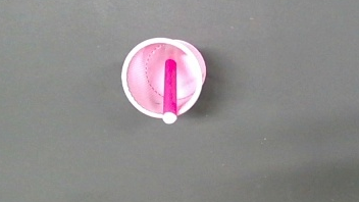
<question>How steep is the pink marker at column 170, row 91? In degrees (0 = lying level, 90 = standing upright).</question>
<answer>54°</answer>
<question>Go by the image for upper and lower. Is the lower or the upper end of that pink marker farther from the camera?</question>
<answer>The upper end</answer>
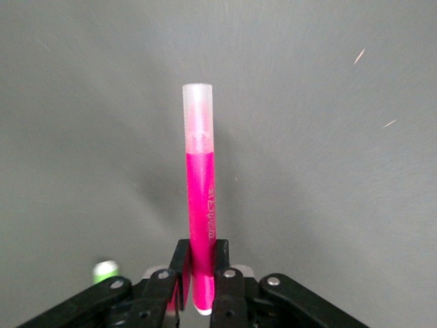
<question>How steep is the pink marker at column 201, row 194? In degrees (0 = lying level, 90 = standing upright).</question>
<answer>5°</answer>
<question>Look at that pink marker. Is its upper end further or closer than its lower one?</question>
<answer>Closer</answer>
